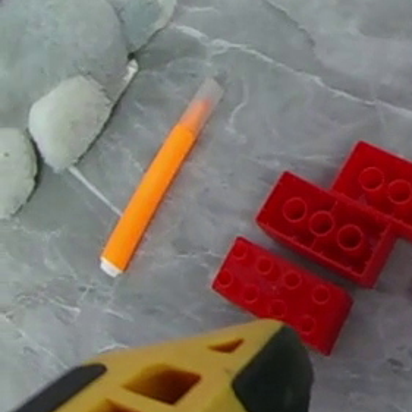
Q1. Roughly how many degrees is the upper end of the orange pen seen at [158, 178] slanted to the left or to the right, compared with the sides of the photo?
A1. Right by 30°

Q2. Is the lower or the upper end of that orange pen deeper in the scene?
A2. Upper

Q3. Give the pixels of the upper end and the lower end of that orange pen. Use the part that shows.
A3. [218, 83] and [107, 274]

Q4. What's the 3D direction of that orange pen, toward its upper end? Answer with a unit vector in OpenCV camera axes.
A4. [0.52, -0.83, 0.18]

